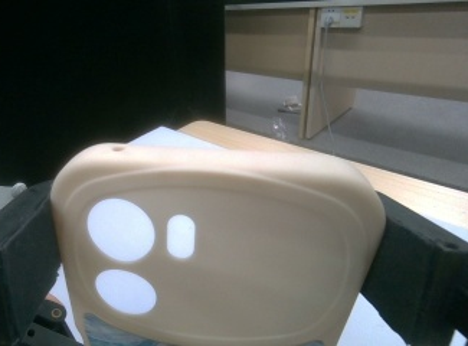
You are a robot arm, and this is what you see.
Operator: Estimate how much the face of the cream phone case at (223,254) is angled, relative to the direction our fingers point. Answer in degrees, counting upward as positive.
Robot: -2
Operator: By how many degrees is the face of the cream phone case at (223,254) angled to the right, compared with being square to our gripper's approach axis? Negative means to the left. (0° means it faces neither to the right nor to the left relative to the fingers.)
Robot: -8
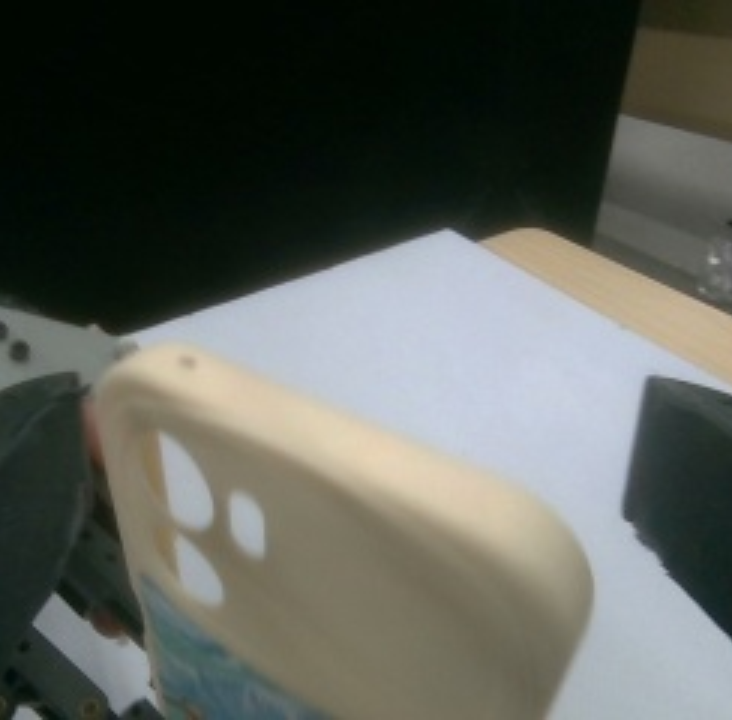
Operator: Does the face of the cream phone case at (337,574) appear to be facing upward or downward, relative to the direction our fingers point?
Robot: down
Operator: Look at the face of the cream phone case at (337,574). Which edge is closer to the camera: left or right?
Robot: right
